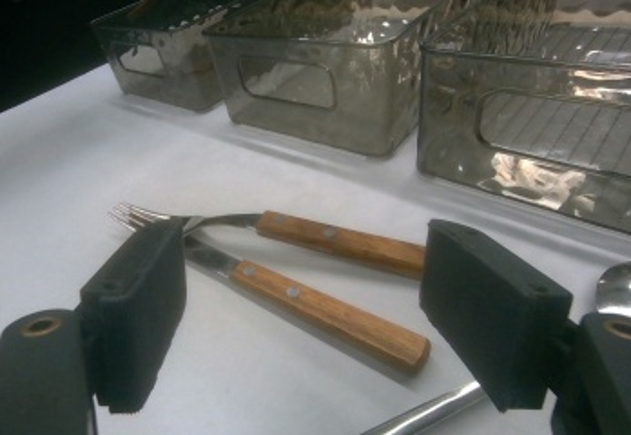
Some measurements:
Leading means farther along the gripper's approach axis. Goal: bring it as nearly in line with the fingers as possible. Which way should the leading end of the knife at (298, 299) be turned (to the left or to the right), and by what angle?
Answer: Turn it 50° right.
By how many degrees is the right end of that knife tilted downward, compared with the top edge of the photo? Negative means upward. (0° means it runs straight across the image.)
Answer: 25
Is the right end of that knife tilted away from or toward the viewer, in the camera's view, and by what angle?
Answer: 31° toward.
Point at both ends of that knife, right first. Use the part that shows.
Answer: (426, 358) and (181, 246)
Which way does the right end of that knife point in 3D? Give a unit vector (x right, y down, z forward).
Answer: x=0.83, y=0.25, z=-0.50
